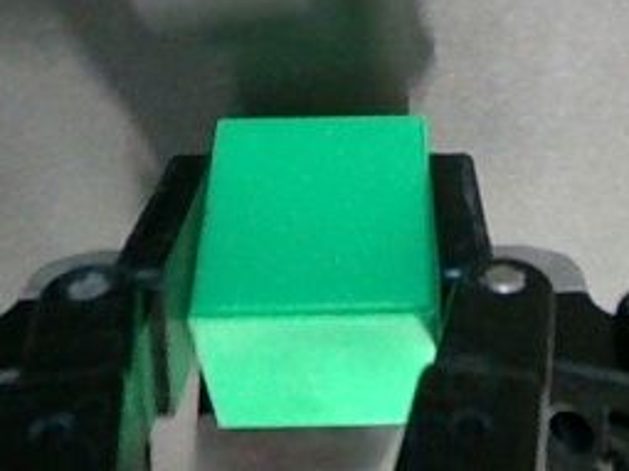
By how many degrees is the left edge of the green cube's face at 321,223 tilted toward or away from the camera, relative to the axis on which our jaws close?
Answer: 2 degrees toward the camera
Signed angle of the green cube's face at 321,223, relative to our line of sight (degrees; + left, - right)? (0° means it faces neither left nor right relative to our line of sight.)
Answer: 2
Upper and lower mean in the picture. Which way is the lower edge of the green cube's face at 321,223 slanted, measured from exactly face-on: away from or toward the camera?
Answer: toward the camera
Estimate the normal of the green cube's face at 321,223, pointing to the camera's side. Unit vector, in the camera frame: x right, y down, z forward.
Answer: [-0.03, -0.53, -0.85]
